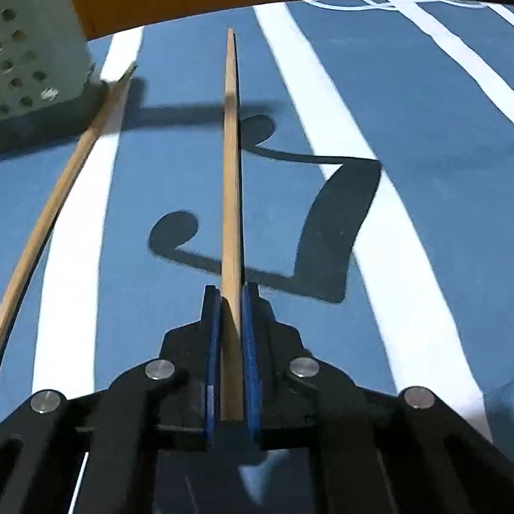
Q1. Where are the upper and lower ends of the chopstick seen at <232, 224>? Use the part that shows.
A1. <231, 28> and <233, 420>

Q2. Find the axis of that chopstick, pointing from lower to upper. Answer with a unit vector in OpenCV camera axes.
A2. (-0.04, -0.83, 0.56)

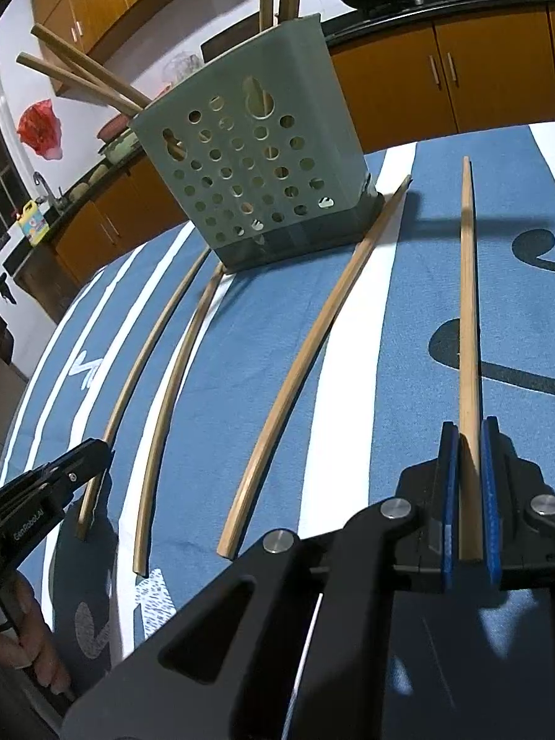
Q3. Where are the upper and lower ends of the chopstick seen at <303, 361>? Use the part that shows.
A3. <411, 176> and <225, 557>

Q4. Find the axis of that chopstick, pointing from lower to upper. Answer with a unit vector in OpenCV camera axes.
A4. (0.44, -0.82, 0.38)

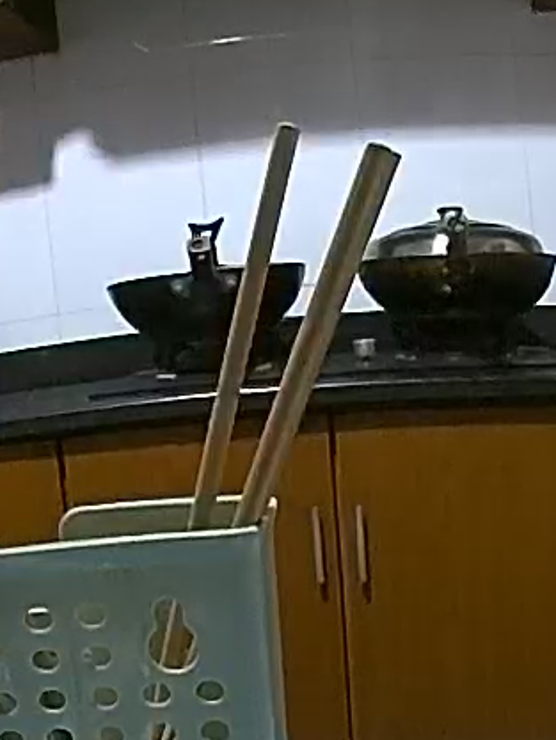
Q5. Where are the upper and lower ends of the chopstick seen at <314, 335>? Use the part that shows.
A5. <385, 145> and <245, 528>

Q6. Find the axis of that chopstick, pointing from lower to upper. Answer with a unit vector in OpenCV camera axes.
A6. (0.32, -0.94, -0.07)

